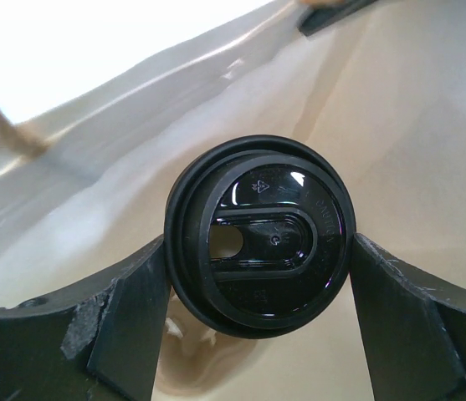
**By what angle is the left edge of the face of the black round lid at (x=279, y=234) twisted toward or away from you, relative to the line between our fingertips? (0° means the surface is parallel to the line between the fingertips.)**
13° toward

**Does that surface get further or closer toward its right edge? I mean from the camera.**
Further

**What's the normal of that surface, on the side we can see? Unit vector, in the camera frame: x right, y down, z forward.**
[0.13, 0.05, -0.99]

